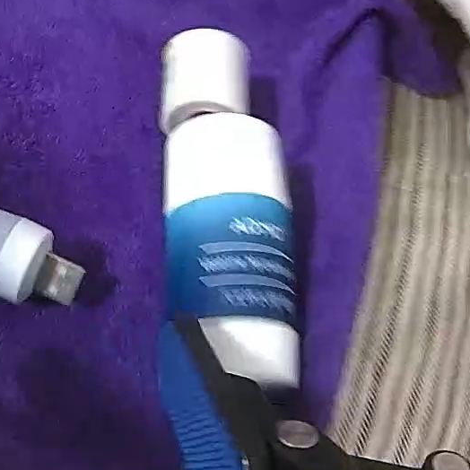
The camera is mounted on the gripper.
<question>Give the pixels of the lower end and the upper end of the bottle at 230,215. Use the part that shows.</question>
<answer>255,401 and 190,30</answer>
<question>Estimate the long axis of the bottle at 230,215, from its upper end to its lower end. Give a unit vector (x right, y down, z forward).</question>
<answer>(0.16, 0.87, -0.47)</answer>
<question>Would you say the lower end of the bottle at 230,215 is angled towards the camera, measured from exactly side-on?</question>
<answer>yes</answer>
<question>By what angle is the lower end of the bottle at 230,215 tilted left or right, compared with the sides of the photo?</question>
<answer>right by 10°</answer>
